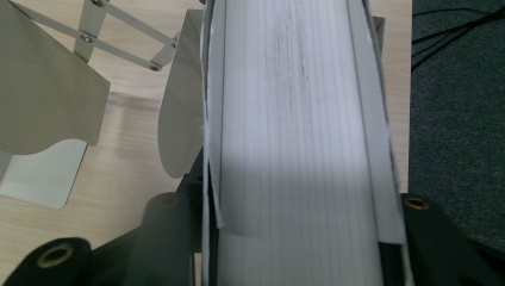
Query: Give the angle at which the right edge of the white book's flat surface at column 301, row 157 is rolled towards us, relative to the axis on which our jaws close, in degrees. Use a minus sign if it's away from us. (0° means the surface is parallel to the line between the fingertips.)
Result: 3
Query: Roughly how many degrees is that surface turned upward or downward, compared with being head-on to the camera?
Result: Upward by 11 deg.
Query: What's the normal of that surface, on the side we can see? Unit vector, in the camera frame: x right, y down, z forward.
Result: (-0.04, -0.24, -0.97)
